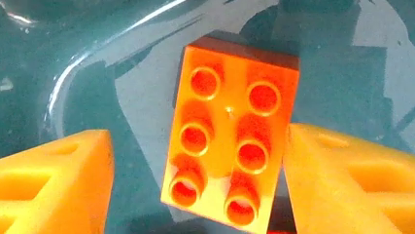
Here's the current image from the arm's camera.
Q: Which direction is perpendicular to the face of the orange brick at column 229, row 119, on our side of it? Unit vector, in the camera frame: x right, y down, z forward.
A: [-0.24, 0.33, -0.91]
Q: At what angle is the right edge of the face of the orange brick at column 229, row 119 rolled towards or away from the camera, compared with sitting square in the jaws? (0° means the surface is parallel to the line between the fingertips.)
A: 16° towards
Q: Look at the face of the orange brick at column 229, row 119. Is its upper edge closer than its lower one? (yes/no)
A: yes
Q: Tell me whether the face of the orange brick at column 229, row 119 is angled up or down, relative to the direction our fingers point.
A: up
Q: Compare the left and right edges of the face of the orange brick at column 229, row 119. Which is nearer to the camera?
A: right
